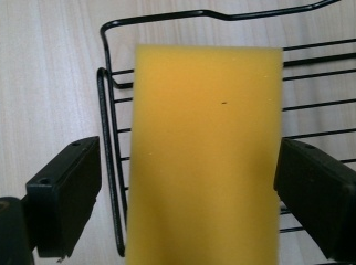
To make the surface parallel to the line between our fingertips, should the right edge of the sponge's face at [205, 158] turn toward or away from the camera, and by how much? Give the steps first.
Normal (right, down, forward): [0.00, -0.04, -1.00]
Line between the fingertips: [1.00, 0.01, 0.06]
Result: Turn it away from the camera by 3°

